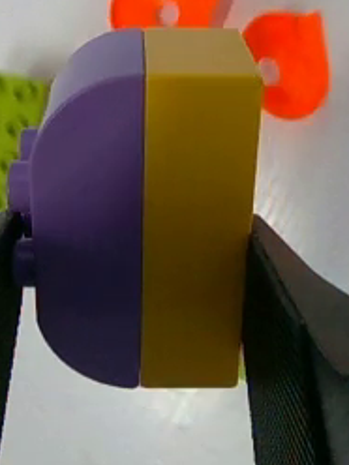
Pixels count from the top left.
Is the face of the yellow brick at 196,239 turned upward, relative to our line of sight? no
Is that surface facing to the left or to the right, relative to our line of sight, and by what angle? right by 2 degrees
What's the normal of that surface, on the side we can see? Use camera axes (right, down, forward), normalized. [0.00, 0.47, -0.88]
